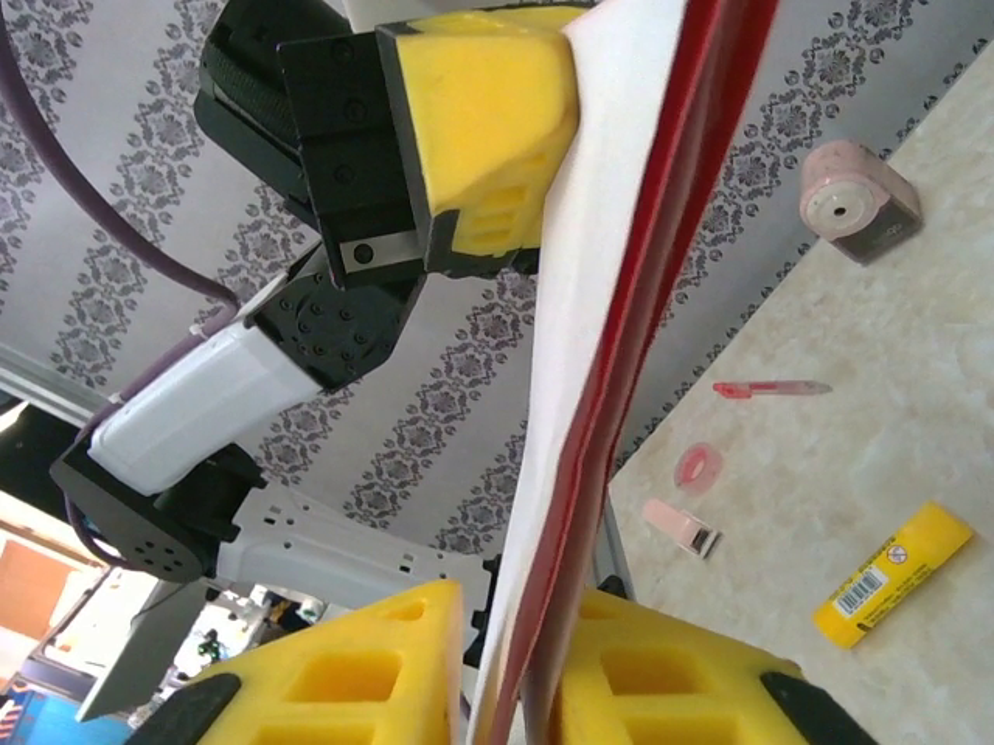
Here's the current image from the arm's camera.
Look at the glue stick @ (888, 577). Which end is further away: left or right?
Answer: left
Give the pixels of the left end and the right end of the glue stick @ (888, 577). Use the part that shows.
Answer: (825, 635) and (954, 517)
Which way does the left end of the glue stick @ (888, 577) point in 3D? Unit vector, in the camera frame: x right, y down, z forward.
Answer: [-0.56, 0.78, 0.28]
